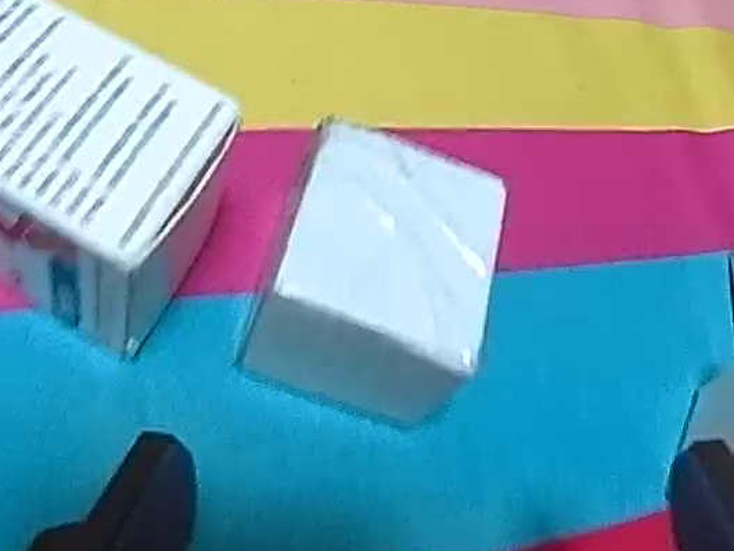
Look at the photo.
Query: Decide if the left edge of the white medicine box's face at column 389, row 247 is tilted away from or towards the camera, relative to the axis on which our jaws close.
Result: Towards the camera
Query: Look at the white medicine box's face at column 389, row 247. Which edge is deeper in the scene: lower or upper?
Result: The upper edge
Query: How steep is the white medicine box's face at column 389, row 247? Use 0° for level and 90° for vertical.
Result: 2°
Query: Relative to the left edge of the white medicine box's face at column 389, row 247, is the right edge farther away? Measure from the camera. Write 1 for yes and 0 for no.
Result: 1
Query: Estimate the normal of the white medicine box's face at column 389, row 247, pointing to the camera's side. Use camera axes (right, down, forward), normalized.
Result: (0.32, -0.43, -0.84)
